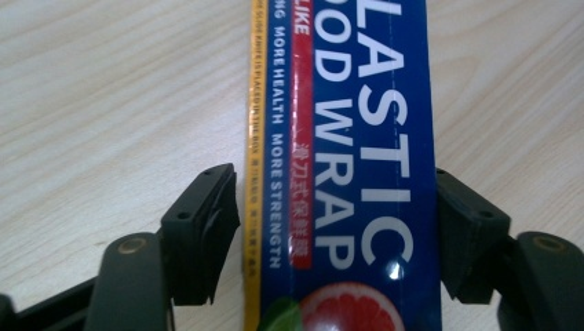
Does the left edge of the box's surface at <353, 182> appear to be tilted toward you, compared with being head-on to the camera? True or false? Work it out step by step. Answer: Normal (right, down, forward): (0.13, -0.18, -0.98)
Result: True
